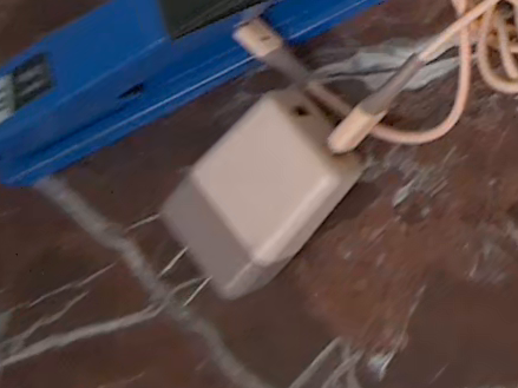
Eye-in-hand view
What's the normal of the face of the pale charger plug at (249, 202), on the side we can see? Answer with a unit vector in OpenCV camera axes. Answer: x=-0.45, y=0.10, z=-0.89
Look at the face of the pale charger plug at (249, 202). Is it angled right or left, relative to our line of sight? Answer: Left
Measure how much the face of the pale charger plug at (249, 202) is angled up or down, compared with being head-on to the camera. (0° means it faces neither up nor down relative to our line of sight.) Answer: 7 degrees down
